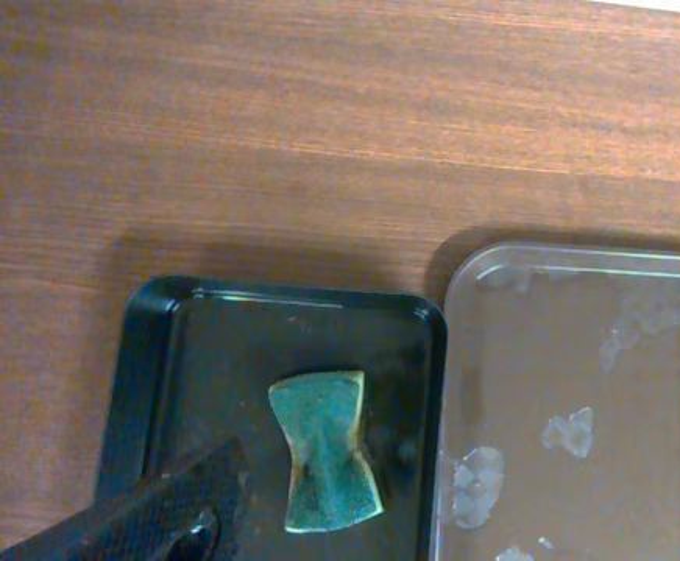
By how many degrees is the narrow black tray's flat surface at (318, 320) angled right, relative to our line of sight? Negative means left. -12
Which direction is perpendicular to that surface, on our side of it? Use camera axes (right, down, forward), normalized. [-0.17, -0.14, -0.98]
